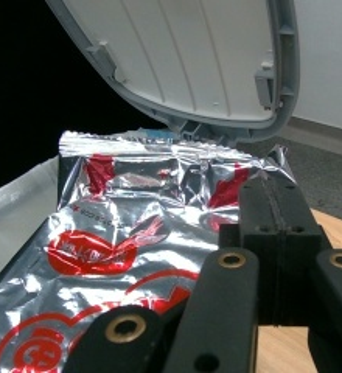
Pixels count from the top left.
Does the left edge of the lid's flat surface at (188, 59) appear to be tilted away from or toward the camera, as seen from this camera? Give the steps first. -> Normal (right, down, forward): (-0.56, 0.73, -0.38)
Result: Away from the camera
